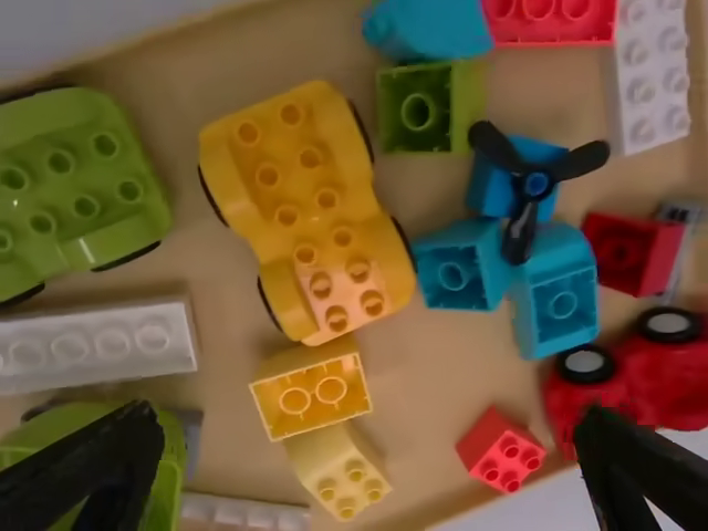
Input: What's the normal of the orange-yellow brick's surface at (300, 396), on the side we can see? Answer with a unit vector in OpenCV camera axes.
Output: [0.15, 0.27, -0.95]
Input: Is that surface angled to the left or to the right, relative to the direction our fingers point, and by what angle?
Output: right by 10 degrees
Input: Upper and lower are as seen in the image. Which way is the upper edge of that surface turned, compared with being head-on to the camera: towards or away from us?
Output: towards
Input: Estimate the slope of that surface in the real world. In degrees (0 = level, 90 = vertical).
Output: 2 degrees
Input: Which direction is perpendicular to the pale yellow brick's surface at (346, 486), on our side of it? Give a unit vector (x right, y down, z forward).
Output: [0.20, 0.28, -0.94]
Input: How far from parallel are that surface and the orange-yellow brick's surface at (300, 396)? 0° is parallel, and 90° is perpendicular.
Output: 3 degrees
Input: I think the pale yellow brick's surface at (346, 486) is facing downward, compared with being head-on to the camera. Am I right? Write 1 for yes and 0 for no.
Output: 1
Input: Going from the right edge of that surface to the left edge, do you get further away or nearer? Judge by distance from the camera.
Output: nearer
